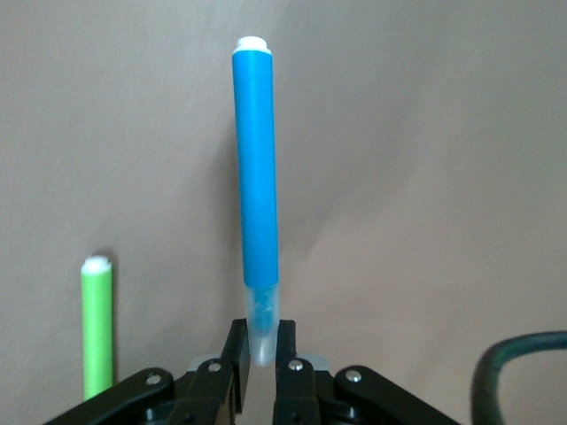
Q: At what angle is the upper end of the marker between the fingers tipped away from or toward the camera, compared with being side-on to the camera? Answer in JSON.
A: {"direction": "toward", "degrees": 17}
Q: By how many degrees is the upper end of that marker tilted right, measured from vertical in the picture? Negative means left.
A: -2
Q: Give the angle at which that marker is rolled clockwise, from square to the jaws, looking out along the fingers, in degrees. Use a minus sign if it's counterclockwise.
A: 0
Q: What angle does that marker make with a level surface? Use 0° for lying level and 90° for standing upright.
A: 7°.
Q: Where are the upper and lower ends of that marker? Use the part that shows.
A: 251,36 and 264,365
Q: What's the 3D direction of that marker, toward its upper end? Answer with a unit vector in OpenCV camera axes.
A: x=-0.02, y=-0.96, z=-0.27
